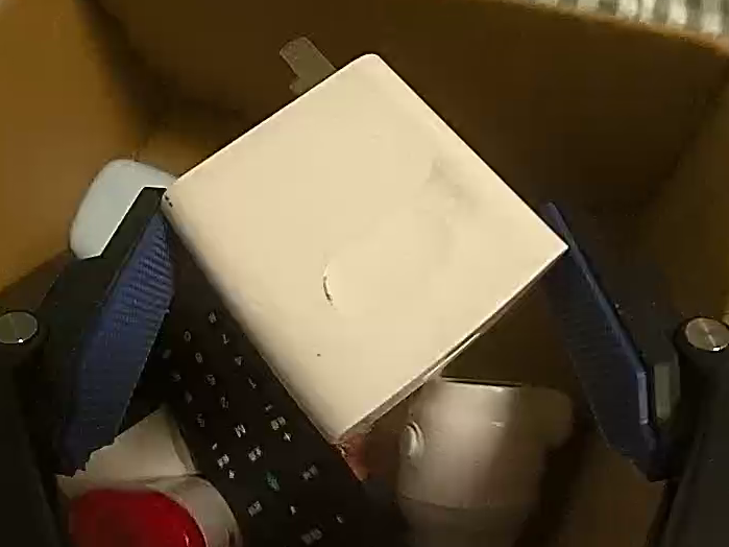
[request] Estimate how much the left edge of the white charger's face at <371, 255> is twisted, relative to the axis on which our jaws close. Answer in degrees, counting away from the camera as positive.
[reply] 2
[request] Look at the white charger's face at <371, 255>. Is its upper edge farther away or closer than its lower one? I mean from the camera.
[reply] Farther away
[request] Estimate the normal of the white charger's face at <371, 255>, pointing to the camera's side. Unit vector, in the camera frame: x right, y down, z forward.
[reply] x=-0.03, y=-0.27, z=-0.96
